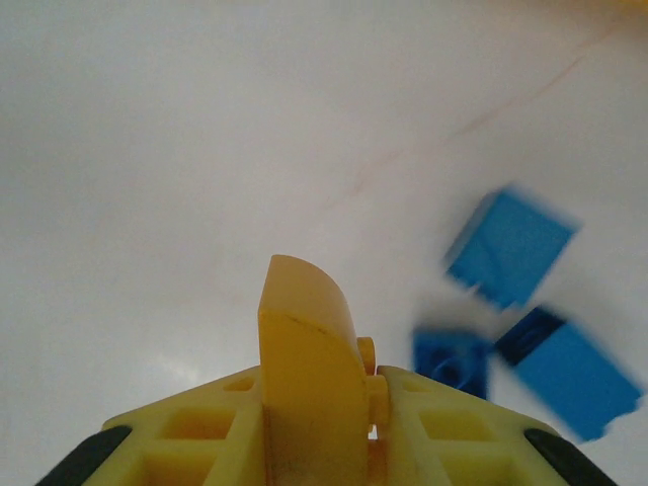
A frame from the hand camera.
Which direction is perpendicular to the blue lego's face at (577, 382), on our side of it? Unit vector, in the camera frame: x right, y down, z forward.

[-0.16, 0.03, -0.99]

